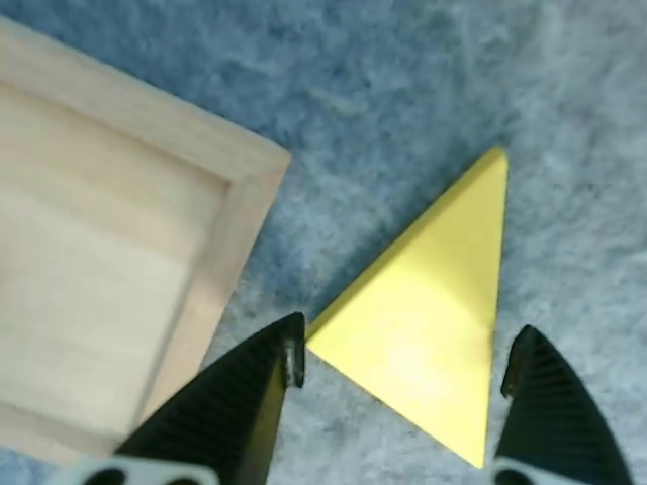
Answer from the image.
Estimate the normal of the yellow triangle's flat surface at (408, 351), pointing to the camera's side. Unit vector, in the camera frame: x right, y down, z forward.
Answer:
(-0.07, 0.37, -0.92)
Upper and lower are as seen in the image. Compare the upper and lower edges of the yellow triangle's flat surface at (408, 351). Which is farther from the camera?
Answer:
The lower edge
